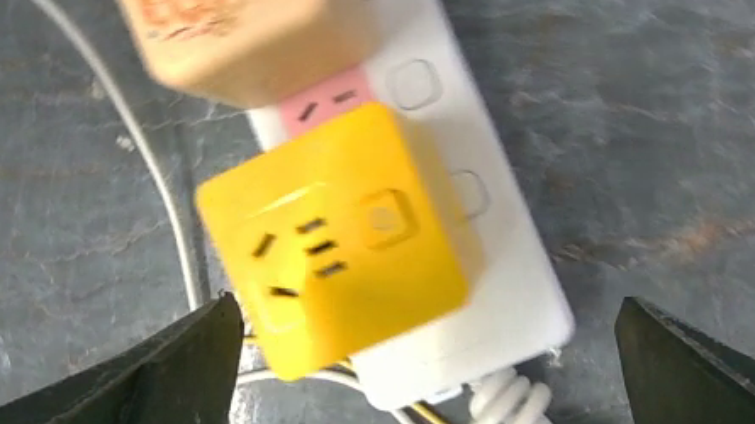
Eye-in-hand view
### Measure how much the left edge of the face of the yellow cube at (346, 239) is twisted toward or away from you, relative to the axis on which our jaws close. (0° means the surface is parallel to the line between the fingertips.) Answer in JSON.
{"direction": "away", "degrees": 8}

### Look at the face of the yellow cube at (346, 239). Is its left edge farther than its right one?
Yes

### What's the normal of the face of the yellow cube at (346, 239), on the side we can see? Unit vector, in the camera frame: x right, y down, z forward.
(-0.23, 0.05, -0.97)

